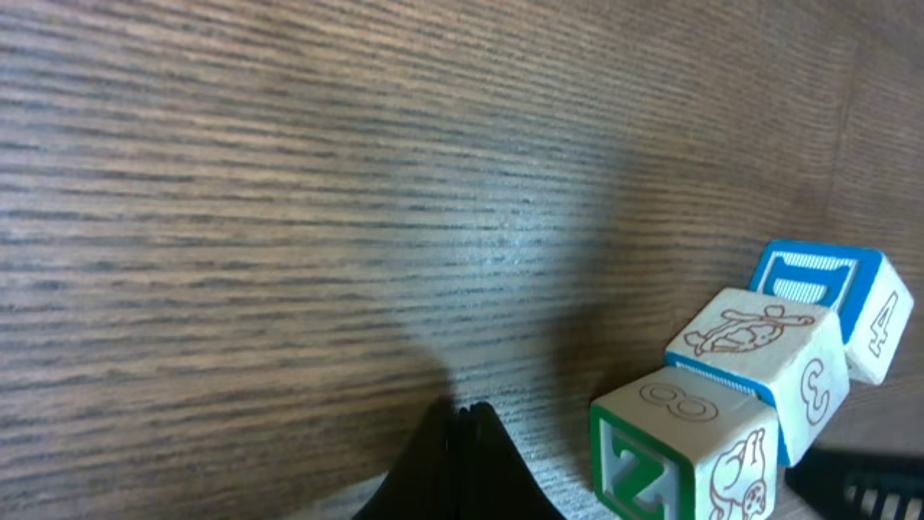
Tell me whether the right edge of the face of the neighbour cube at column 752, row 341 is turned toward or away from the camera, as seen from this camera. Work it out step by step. Normal (right, down, forward): x=-0.44, y=-0.82, z=-0.37
Result: toward
